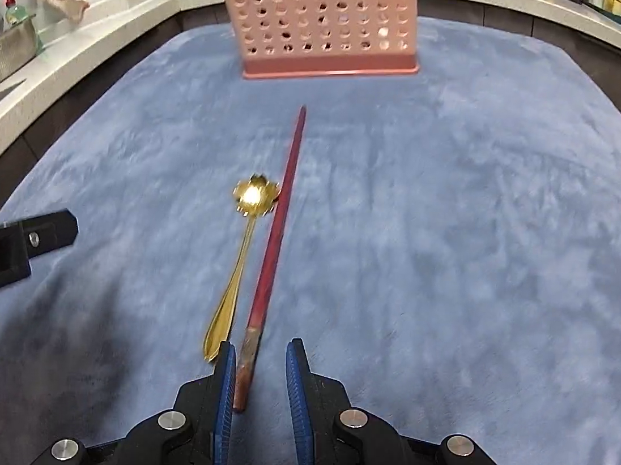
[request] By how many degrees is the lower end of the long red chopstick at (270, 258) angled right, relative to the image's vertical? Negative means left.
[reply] -13
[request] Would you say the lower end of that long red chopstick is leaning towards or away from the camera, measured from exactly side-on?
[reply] towards the camera
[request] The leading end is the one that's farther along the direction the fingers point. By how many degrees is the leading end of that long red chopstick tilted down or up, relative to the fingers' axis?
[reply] up by 41°
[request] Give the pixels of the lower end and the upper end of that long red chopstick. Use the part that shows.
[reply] (235, 411) and (304, 106)
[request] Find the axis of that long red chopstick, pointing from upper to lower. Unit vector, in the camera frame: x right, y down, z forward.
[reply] x=-0.11, y=0.75, z=-0.65
